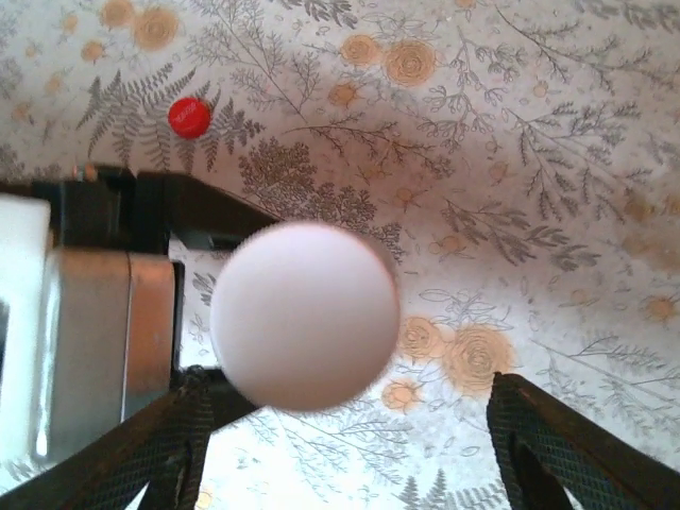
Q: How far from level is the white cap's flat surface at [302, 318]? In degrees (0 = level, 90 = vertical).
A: 13°
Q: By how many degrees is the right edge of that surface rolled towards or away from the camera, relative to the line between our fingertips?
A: away by 6°
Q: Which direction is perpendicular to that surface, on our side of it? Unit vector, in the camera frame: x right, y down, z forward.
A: (0.09, -0.11, -0.99)
